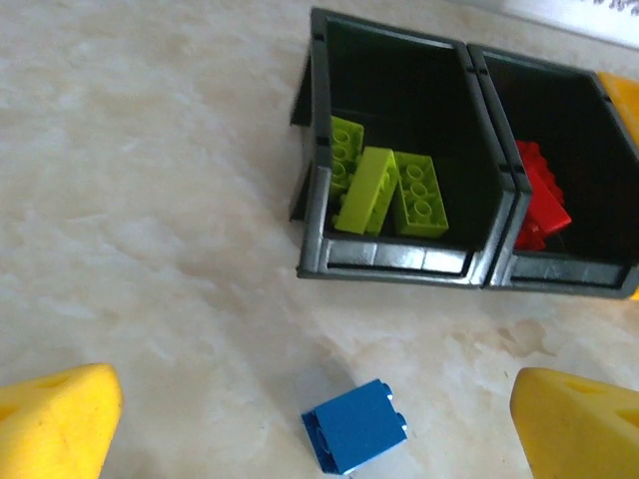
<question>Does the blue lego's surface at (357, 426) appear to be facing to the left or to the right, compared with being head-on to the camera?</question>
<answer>Right.</answer>
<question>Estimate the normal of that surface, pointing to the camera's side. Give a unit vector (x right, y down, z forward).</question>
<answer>x=0.21, y=-0.51, z=-0.83</answer>
